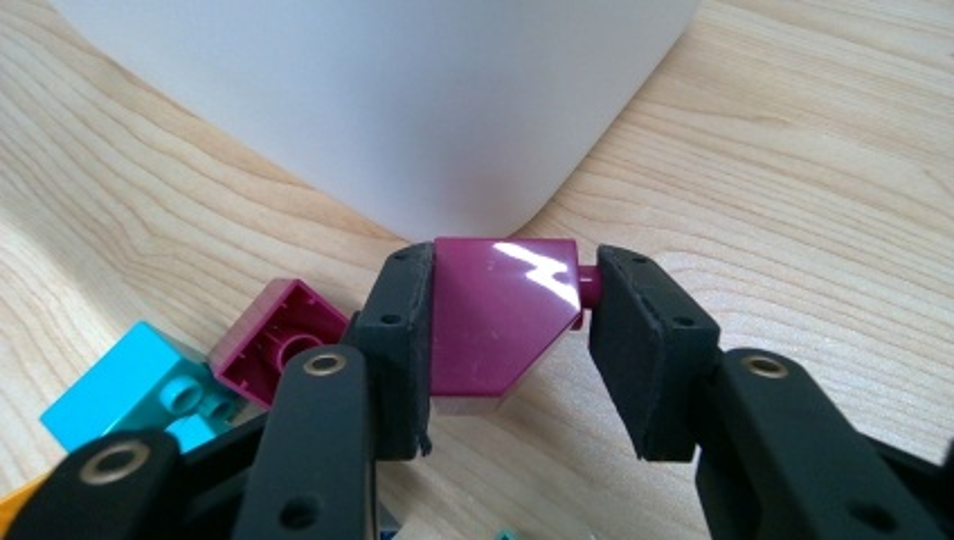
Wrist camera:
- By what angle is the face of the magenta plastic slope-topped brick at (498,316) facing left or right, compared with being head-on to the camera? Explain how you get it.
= Normal (right, down, forward): (-0.05, -0.43, -0.90)
Result: 1° left
